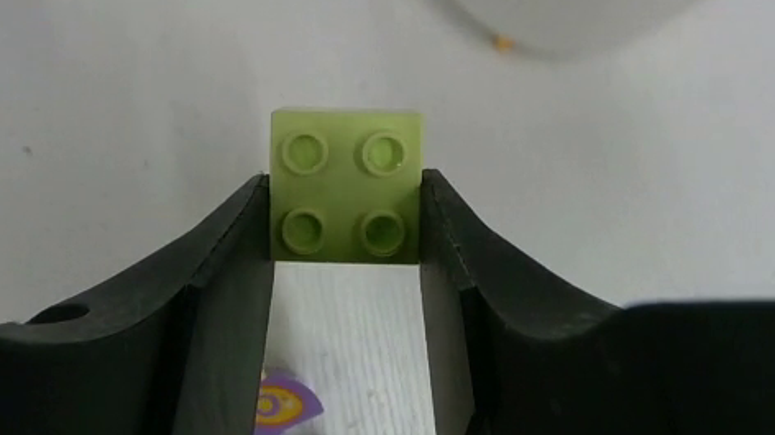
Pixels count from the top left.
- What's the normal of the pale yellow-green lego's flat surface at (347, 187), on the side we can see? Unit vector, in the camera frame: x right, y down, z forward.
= (0.09, 0.11, -0.99)
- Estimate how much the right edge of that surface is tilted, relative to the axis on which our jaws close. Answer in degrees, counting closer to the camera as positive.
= -4
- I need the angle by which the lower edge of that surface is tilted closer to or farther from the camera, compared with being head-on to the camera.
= farther by 4°
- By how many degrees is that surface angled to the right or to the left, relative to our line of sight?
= right by 2°
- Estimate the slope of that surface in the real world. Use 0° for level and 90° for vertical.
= 15°
